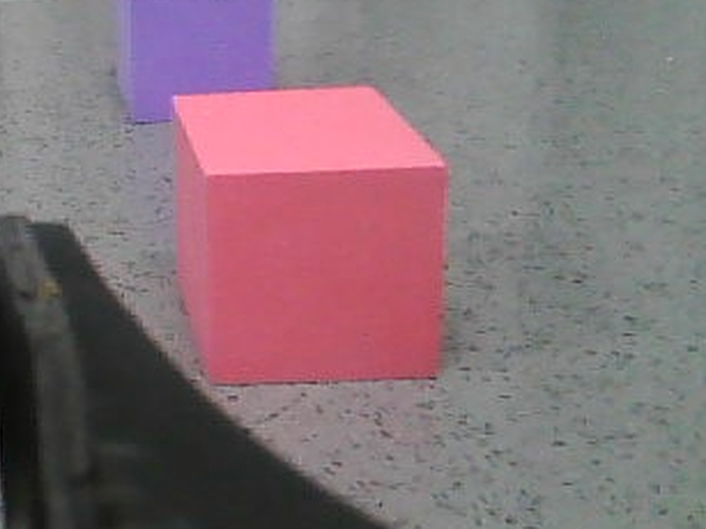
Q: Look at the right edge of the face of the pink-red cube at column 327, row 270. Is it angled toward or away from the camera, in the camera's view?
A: Away from the camera.
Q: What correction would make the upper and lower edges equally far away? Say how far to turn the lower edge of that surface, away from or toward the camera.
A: Turn it 30 deg toward the camera.
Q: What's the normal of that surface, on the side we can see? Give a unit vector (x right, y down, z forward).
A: (0.24, 0.48, -0.85)
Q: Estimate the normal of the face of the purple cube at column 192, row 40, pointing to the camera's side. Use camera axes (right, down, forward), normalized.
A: (0.32, 0.48, -0.82)
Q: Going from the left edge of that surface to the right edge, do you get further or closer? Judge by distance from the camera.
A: Further.
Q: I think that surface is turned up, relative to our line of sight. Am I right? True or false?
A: False.
